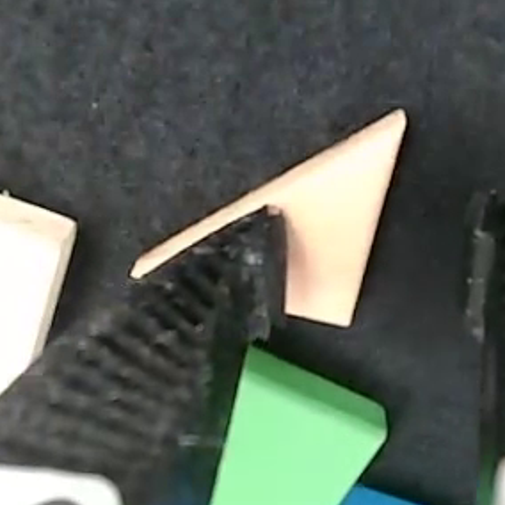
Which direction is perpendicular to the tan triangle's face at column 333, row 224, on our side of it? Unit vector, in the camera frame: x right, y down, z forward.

(-0.18, 0.51, -0.84)

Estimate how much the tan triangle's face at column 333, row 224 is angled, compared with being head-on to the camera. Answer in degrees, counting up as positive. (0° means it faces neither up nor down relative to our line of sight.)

-29

